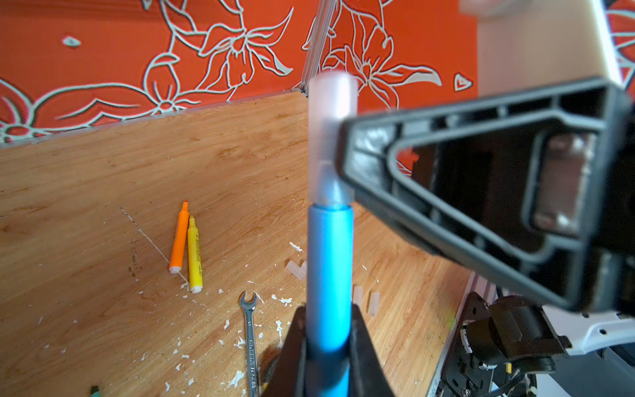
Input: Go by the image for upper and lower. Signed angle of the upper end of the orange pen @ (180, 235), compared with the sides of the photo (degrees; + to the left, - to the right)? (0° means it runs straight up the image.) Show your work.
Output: Ends: upper (186, 199); lower (174, 273)
Result: -9
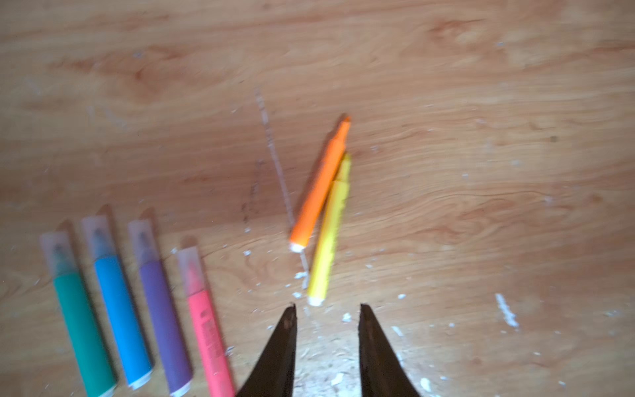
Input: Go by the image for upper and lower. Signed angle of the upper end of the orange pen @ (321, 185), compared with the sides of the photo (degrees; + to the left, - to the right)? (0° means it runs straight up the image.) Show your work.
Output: Ends: upper (348, 117); lower (294, 252)
Result: -22
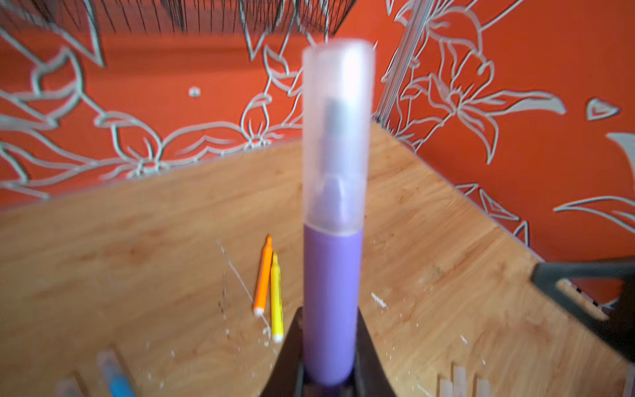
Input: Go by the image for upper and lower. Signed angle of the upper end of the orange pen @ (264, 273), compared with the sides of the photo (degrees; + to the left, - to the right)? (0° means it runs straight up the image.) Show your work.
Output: Ends: upper (270, 235); lower (258, 315)
Result: -8
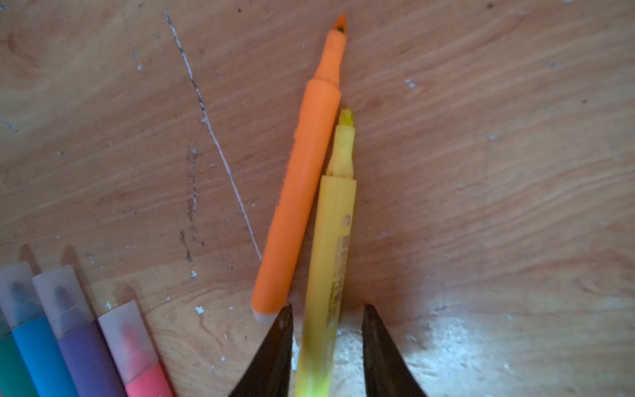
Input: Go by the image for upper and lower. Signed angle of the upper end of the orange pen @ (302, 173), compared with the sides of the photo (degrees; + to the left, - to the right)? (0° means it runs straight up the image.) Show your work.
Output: Ends: upper (342, 13); lower (265, 322)
Result: -14
